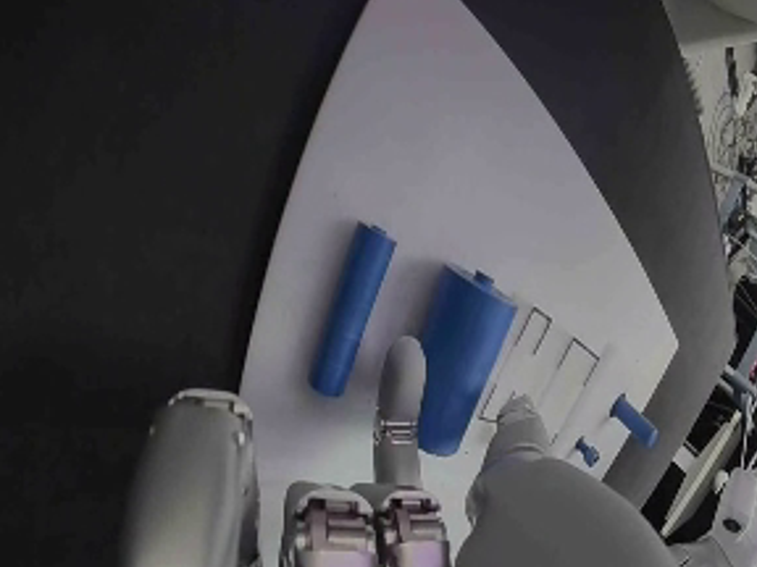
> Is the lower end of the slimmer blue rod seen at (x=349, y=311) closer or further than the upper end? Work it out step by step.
Ends: lower (x=322, y=395); upper (x=379, y=228)
Axis, upper to lower (right, down, forward): (-0.41, 0.91, 0.09)
Result: further
